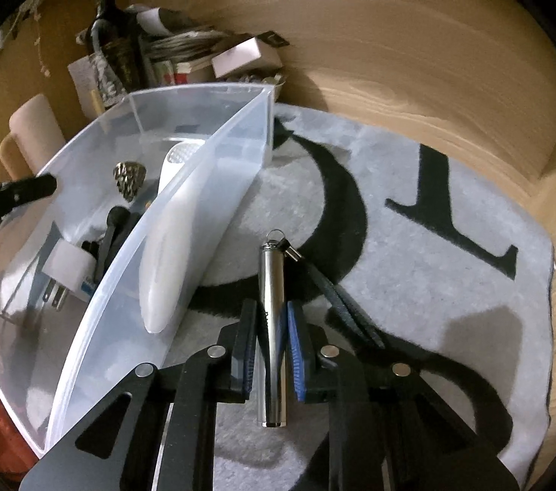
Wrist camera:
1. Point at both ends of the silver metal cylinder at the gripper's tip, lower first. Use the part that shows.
[271, 427] and [272, 240]
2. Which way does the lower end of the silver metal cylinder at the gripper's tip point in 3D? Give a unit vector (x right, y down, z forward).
[0.01, 0.87, -0.50]
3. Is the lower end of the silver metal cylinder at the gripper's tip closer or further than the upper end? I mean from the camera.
closer
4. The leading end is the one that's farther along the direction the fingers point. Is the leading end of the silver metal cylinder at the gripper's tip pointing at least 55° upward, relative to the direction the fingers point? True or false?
false
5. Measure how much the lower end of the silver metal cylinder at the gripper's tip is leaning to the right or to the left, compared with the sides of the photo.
0°
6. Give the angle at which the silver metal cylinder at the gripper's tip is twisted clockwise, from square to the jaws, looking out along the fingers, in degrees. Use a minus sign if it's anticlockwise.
0
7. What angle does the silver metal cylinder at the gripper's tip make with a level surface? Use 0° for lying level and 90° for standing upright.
4°
